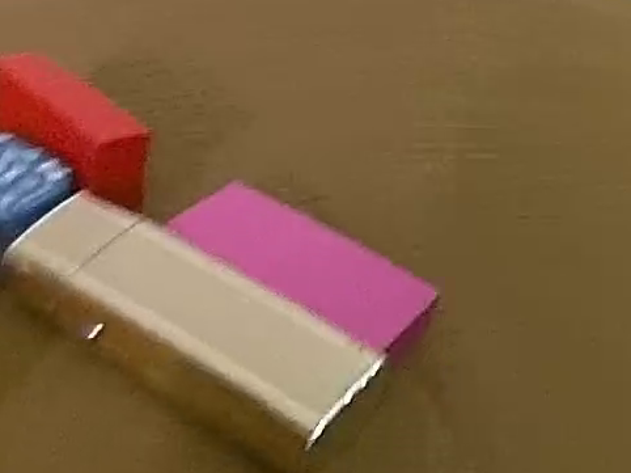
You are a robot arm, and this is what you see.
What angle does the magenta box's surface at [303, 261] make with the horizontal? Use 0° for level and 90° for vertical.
3°
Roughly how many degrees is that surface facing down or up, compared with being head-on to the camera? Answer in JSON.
{"direction": "up", "degrees": 49}
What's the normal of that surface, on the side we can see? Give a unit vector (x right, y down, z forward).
x=0.21, y=-0.76, z=-0.62
